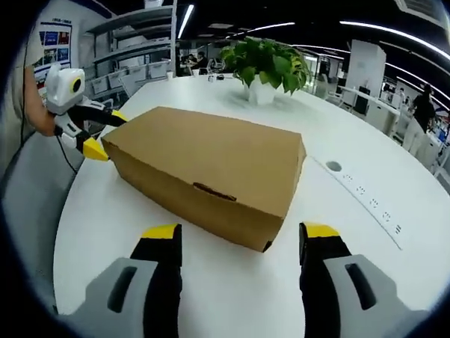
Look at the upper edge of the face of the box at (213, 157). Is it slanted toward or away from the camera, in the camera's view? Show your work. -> Normal (right, down, forward): (-0.02, -0.75, -0.66)
Result: away
